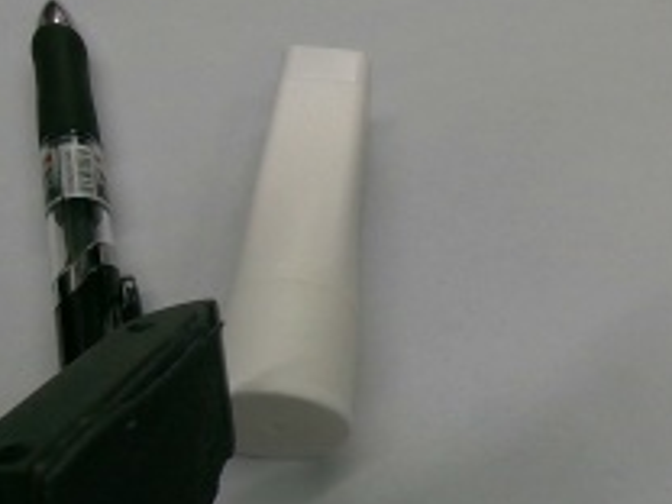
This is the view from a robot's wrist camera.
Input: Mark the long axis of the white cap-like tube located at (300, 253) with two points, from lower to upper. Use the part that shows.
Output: (278, 458) and (322, 46)
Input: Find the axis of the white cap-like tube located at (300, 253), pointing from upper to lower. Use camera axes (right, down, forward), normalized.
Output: (-0.06, 0.78, -0.62)
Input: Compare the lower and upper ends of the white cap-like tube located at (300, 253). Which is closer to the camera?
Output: lower
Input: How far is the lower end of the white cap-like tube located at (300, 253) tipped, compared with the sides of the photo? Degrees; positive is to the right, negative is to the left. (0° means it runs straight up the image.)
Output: -6
